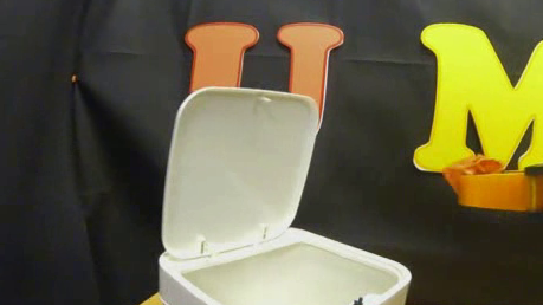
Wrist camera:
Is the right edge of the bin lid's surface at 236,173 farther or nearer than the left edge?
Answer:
farther
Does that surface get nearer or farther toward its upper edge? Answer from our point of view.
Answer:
nearer
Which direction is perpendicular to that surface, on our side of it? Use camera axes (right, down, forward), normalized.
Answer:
[0.71, 0.29, -0.65]
